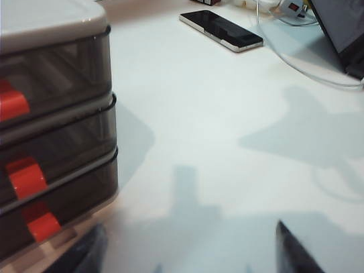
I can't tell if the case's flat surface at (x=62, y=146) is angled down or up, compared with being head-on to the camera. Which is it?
down
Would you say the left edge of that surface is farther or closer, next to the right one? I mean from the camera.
closer
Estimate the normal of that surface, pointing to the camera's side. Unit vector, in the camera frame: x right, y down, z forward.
[0.64, 0.54, -0.55]
